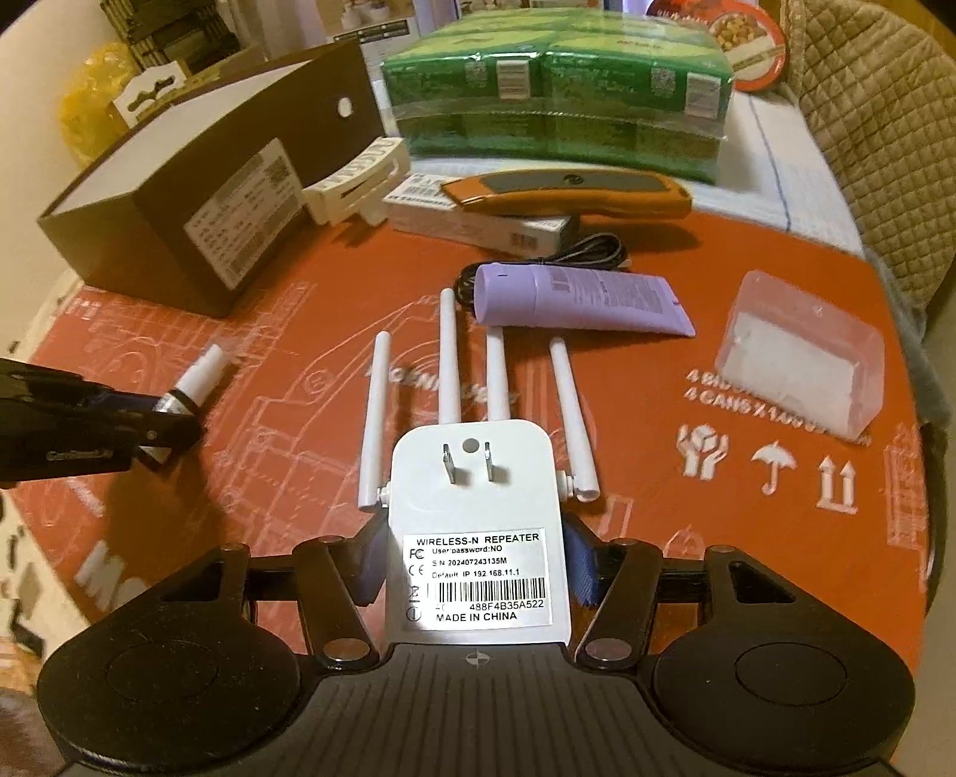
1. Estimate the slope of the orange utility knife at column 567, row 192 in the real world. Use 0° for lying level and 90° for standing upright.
4 degrees.
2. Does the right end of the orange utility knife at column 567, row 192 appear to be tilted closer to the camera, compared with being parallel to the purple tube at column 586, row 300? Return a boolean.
True
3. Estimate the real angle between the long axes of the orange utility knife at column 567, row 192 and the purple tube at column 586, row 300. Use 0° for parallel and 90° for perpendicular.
13 degrees.
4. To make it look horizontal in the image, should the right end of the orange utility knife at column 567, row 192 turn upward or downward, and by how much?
0 degrees.
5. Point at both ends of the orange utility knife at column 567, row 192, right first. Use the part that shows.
column 691, row 199 and column 442, row 197
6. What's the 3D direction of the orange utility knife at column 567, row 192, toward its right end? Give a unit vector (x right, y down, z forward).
[1.00, -0.03, -0.08]
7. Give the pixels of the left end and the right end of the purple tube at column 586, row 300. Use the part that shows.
column 474, row 293 and column 697, row 312
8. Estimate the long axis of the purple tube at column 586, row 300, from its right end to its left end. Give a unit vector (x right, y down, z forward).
[-0.99, -0.01, -0.14]
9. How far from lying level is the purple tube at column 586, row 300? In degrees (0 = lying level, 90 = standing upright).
16 degrees.
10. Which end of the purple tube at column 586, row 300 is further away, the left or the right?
The right end.
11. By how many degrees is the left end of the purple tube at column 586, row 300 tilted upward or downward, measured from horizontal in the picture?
Upward by 5 degrees.
